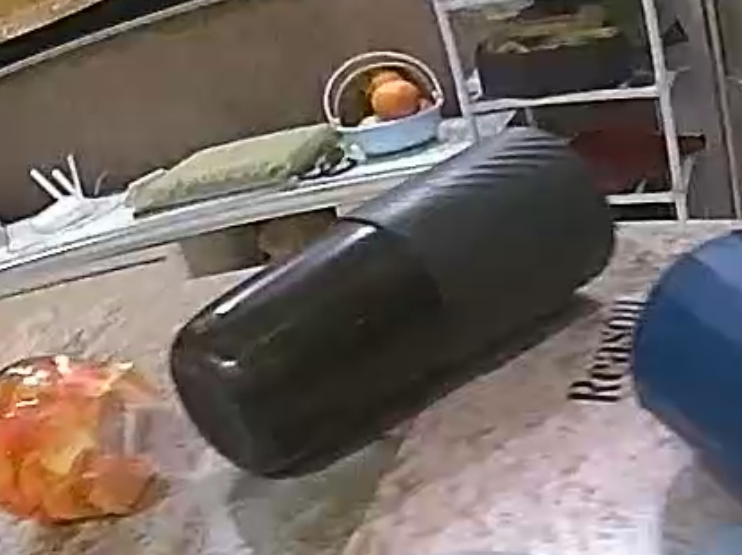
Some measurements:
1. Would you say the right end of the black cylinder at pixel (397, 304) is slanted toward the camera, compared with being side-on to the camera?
No
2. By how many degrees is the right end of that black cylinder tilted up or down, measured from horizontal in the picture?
Up by 33°
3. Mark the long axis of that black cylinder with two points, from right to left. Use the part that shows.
(597, 184) and (204, 438)
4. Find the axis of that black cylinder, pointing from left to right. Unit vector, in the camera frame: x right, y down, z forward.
x=0.76, y=-0.51, z=0.42
